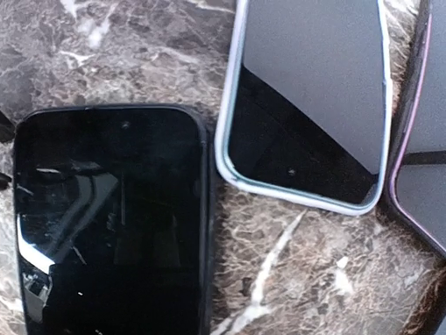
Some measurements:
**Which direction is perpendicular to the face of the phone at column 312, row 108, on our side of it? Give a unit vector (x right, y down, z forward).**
(0.14, -0.12, -0.98)

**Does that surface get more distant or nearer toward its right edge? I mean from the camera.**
More distant.

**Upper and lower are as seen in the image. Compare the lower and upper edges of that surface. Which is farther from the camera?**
The upper edge.

